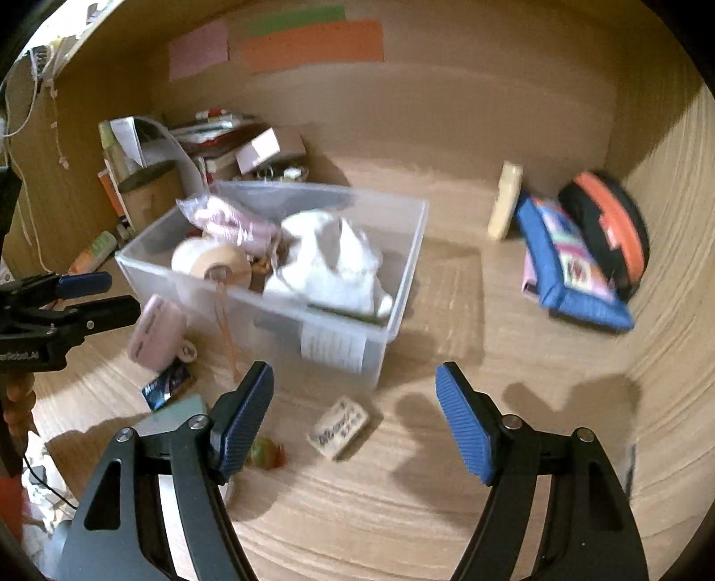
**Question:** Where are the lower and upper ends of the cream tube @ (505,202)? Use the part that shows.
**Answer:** (494,240) and (514,163)

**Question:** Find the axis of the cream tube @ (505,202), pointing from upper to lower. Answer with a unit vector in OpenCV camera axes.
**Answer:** (0.03, 0.71, 0.70)

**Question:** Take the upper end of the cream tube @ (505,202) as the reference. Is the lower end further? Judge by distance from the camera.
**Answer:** yes

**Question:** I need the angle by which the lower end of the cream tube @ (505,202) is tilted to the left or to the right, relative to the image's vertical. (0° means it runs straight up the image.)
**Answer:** left by 15 degrees

